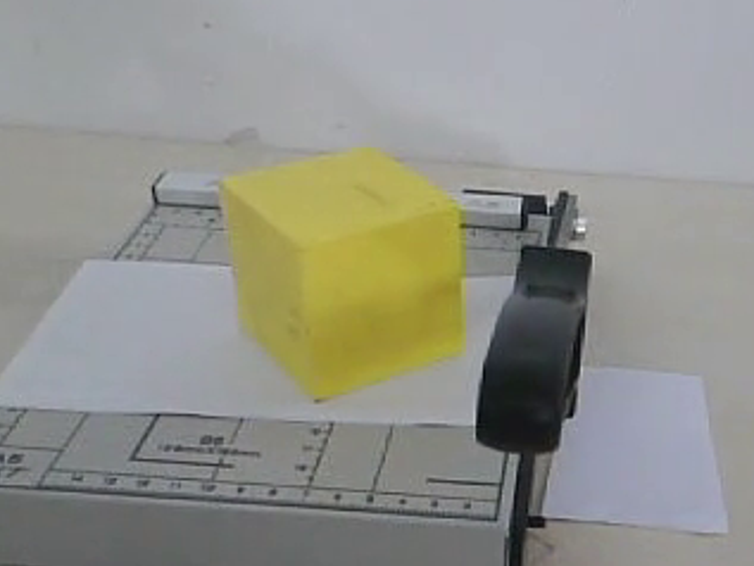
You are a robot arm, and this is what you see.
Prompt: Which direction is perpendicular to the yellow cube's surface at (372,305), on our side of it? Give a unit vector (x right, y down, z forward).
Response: [0.50, 0.41, -0.77]

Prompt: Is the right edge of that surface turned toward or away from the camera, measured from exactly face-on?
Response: Away from the camera.

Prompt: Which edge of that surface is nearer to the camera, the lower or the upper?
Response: The upper edge.

